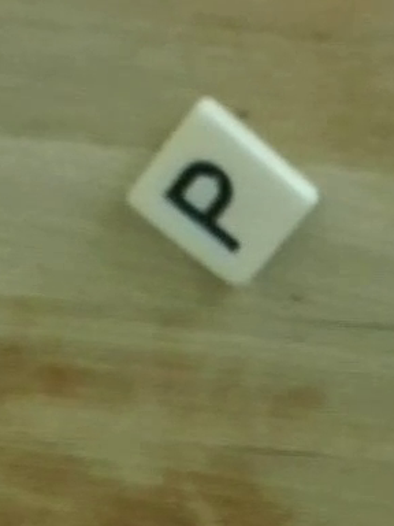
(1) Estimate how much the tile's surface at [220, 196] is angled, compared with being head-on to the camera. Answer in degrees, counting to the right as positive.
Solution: -16
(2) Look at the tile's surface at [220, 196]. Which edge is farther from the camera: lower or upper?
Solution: Lower
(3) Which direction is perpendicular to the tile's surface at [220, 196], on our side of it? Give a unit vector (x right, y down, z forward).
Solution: x=-0.28, y=0.31, z=-0.91
